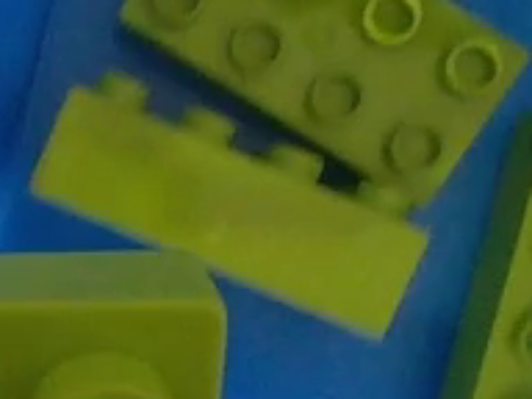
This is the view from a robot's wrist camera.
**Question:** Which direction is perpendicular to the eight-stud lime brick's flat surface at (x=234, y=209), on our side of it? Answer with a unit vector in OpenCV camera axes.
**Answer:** [0.14, 0.03, -0.99]

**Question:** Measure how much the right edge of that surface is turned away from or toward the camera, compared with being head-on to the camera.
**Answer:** away from the camera by 7 deg

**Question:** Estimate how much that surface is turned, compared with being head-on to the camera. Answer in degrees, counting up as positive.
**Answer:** -2

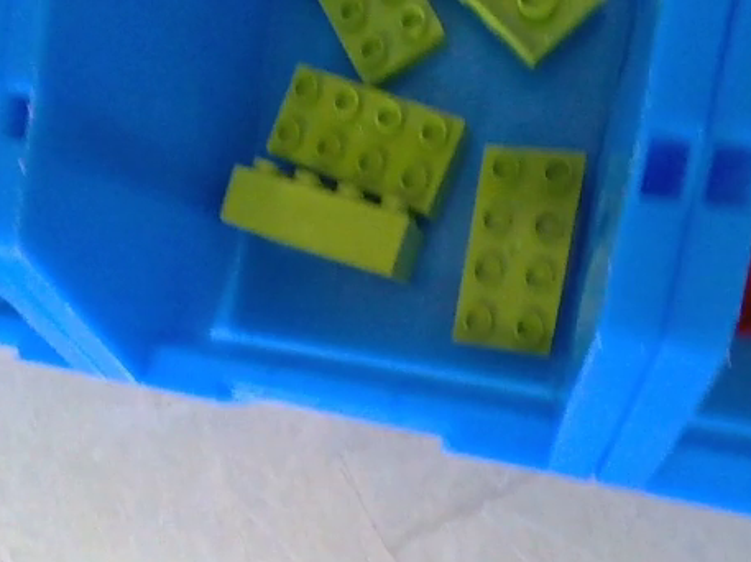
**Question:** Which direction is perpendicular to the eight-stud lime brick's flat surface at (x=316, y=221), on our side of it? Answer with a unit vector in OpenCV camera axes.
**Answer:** [-0.23, -0.08, -0.97]

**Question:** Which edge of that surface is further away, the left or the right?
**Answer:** the left edge

